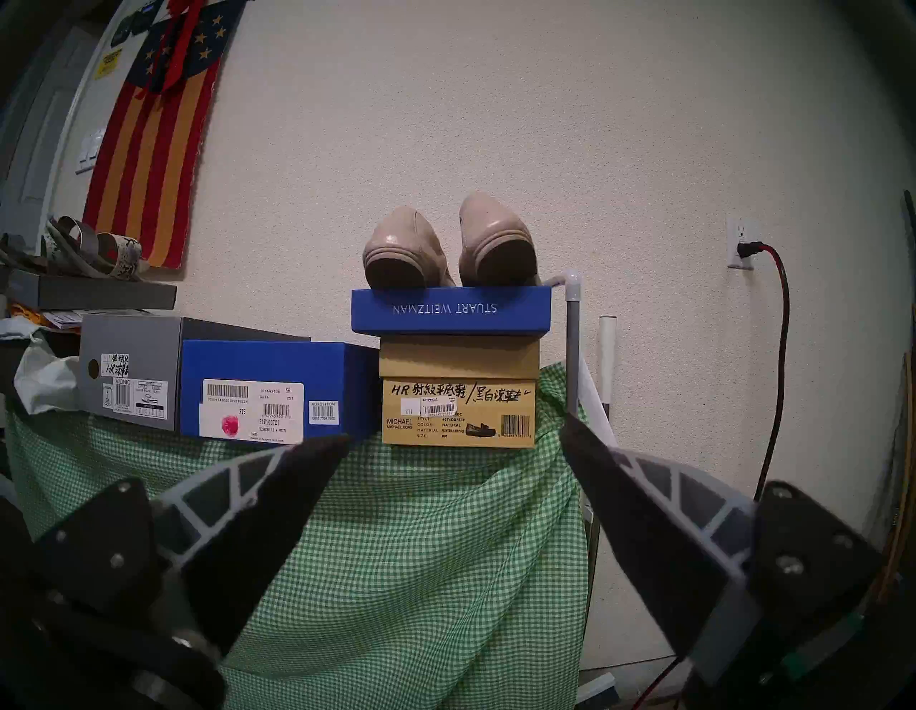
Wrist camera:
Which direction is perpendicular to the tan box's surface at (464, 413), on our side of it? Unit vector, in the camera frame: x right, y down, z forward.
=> (-0.04, 0.01, -1.00)
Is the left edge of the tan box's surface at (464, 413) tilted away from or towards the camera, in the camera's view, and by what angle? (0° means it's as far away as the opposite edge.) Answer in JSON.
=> {"direction": "away", "degrees": 1}
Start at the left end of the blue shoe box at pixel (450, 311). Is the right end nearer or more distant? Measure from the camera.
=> nearer
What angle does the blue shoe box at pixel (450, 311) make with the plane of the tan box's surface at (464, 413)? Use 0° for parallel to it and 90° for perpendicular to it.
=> 6°
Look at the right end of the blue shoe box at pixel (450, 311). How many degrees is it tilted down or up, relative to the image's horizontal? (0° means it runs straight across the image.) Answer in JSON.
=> {"direction": "up", "degrees": 1}
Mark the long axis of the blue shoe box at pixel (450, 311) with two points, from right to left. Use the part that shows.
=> (550, 310) and (351, 313)
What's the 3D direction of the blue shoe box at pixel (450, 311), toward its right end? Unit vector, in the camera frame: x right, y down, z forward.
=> (0.99, 0.01, -0.14)
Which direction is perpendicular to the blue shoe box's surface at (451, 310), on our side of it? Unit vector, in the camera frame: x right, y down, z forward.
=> (-0.15, 0.12, -0.98)
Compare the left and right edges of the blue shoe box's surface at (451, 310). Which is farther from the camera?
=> left
